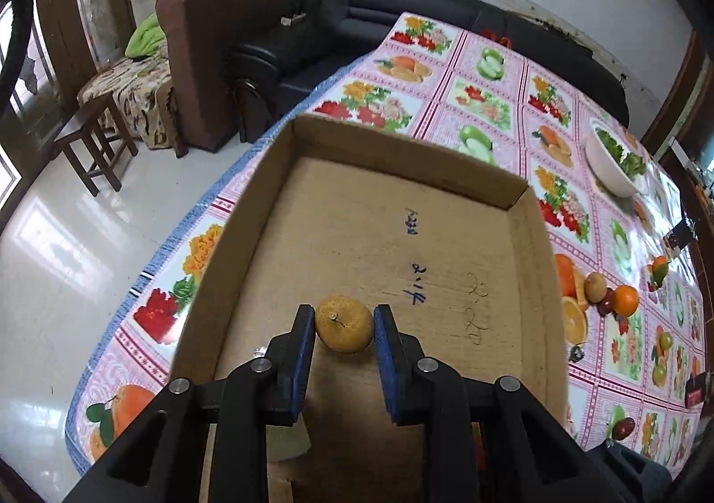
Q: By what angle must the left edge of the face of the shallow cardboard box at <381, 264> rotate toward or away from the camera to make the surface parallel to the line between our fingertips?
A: Turn it 6° away from the camera
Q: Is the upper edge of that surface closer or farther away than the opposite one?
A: Farther away
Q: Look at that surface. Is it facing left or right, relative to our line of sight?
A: Right
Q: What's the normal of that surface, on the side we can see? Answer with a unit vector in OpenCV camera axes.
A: (0.16, -0.47, -0.87)
